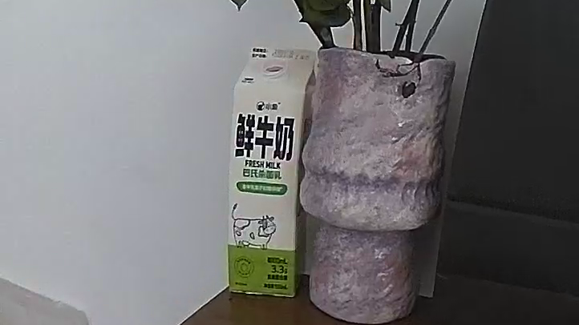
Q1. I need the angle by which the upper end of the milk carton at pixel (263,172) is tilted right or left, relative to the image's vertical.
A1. right by 2 deg

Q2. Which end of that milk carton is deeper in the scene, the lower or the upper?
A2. lower

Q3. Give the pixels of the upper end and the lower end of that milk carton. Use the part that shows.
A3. (273,47) and (265,298)

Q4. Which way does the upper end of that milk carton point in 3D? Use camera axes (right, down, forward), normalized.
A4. [0.03, -0.98, -0.17]

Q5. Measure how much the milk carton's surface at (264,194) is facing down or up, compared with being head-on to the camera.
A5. down by 13 deg

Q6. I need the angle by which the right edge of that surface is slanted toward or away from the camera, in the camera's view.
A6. toward by 15 deg

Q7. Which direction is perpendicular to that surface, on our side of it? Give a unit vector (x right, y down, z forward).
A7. [-0.21, 0.17, -0.96]

